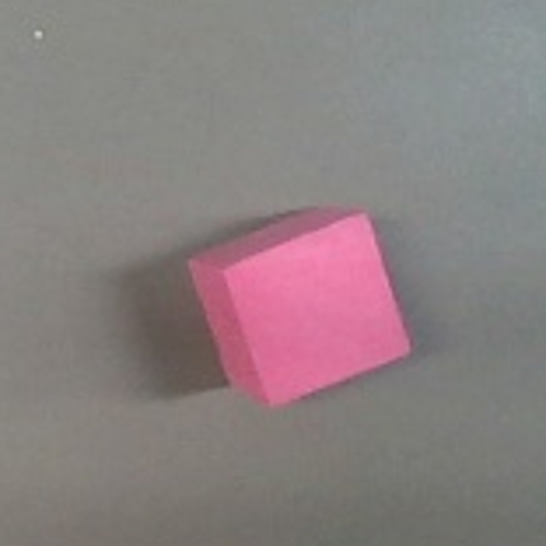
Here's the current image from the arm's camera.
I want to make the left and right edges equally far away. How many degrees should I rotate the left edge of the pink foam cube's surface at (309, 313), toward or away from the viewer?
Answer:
Turn it 17 degrees away from the viewer.
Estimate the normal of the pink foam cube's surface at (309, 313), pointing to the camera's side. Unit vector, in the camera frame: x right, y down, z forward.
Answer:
[0.26, 0.06, -0.96]
